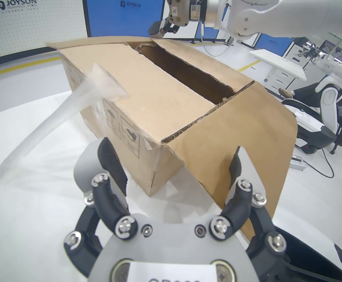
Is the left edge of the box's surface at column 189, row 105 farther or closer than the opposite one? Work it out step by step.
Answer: Normal (right, down, forward): [0.22, -0.59, -0.78]
Result: Closer.
